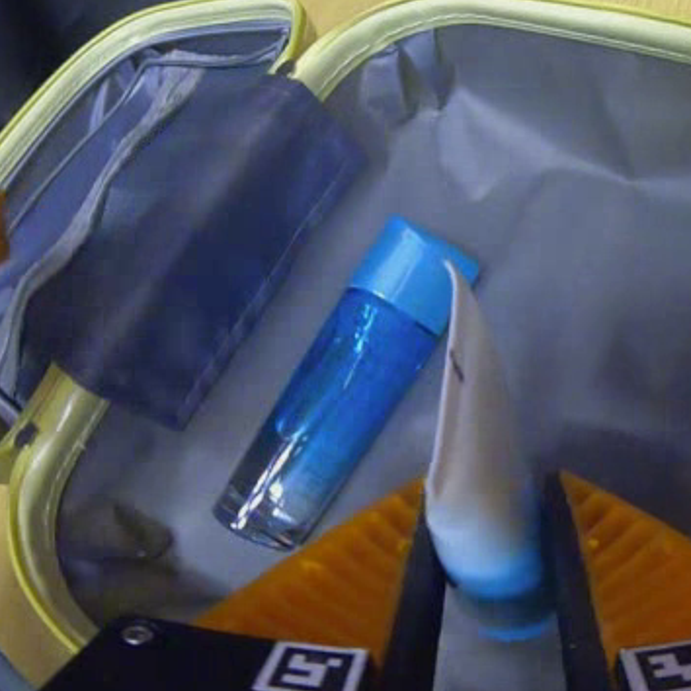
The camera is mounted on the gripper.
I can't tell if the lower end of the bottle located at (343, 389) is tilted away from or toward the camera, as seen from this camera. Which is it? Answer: away from the camera
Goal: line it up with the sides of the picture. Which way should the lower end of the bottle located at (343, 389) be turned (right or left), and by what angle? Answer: turn it 31° right
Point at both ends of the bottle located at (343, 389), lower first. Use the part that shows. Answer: (252, 541) and (437, 238)
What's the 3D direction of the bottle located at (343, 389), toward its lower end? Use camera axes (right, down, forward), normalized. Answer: [-0.48, 0.87, 0.07]
